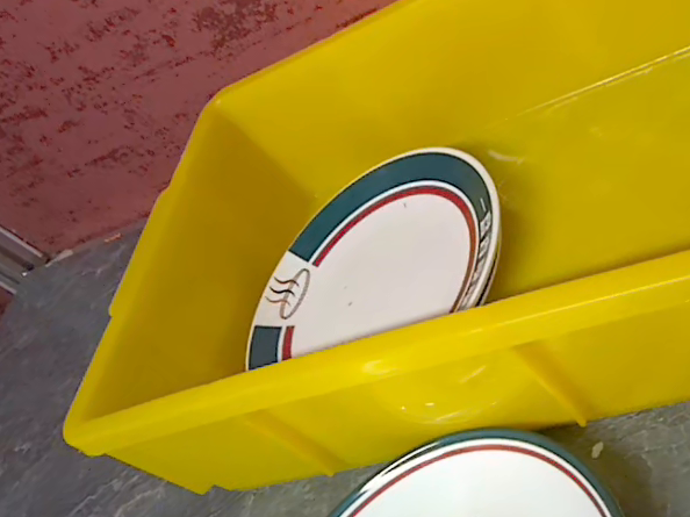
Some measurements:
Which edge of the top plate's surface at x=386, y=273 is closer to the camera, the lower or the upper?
the lower edge
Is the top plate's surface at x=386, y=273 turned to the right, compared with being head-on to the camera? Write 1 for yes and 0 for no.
0
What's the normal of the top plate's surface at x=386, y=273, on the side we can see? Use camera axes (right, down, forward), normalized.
x=-0.64, y=-0.56, z=-0.53
